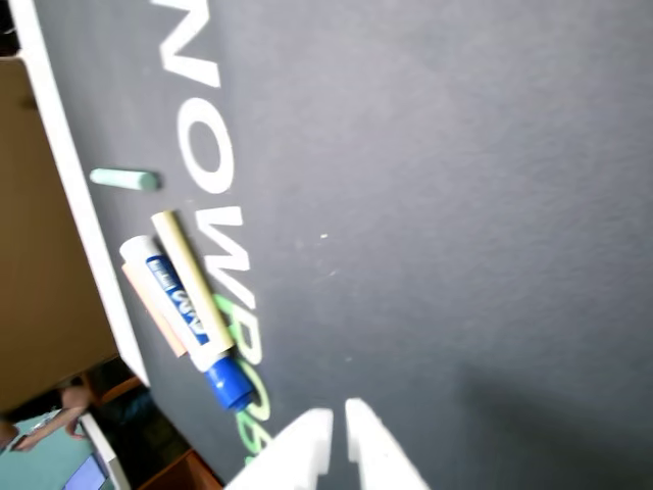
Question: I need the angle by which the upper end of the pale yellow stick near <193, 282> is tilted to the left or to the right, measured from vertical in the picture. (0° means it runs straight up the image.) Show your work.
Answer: Ends: upper <159, 213>; lower <226, 349>
Result: left by 26°

